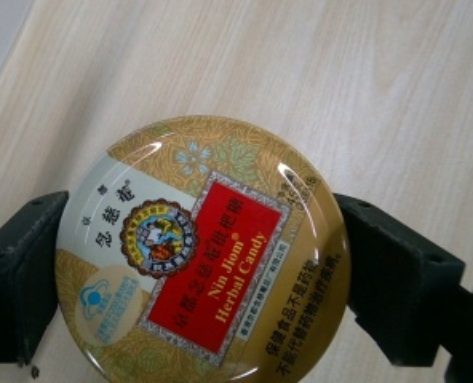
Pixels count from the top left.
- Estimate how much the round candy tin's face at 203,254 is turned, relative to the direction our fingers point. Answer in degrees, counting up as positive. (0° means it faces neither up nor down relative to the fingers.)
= 18
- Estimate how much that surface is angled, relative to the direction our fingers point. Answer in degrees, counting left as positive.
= 1
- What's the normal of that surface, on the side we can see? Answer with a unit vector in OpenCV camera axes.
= x=0.18, y=-0.02, z=-0.98
